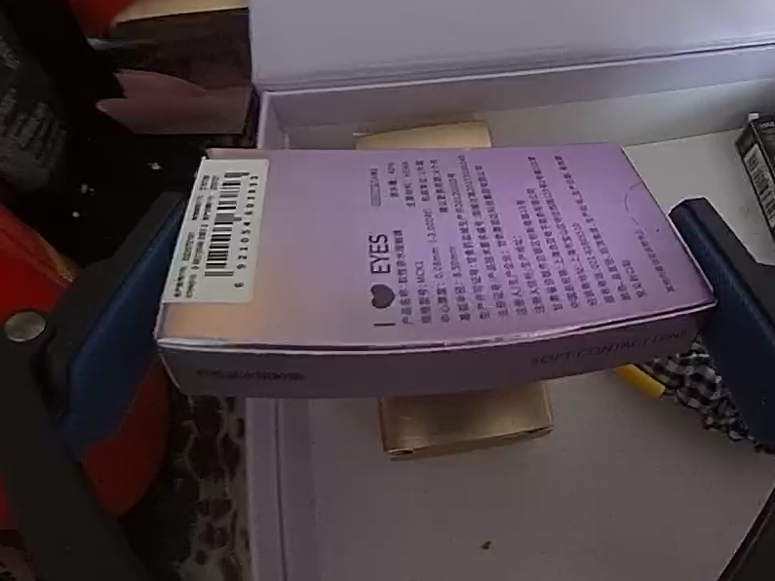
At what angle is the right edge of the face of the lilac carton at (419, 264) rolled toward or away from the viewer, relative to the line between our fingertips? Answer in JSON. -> {"direction": "away", "degrees": 3}
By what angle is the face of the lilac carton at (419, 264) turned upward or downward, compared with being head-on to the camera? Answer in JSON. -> {"direction": "up", "degrees": 42}
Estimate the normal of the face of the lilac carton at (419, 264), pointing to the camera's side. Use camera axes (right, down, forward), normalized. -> (0.02, -0.64, -0.77)
